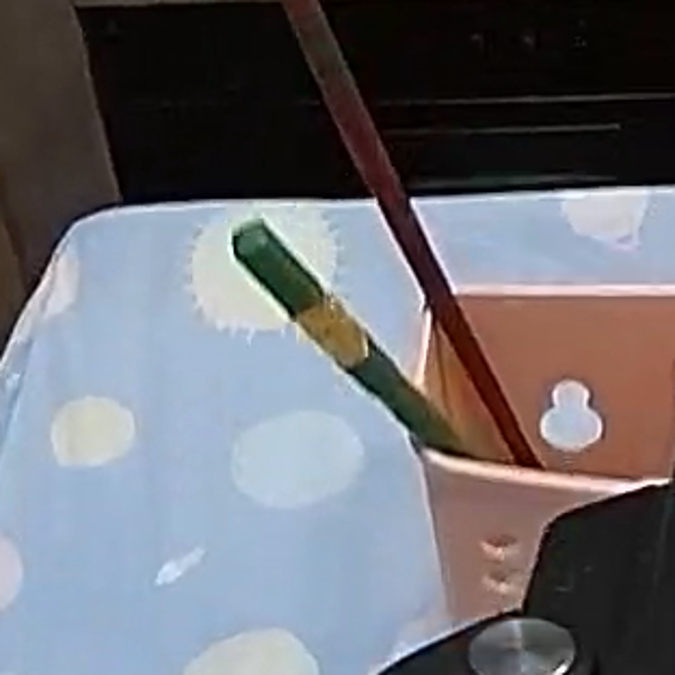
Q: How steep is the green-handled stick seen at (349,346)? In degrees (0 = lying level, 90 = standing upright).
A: 65°
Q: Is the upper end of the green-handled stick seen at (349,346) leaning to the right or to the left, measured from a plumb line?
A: Left
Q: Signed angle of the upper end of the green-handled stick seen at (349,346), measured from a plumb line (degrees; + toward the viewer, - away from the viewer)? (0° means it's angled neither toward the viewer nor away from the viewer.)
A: 10
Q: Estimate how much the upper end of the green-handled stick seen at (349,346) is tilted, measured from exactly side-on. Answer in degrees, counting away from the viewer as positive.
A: -48
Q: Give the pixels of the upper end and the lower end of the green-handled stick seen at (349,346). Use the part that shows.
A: (236,226) and (466,463)
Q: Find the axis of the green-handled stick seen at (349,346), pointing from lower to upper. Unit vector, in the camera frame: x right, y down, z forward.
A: x=-0.49, y=-0.50, z=-0.72
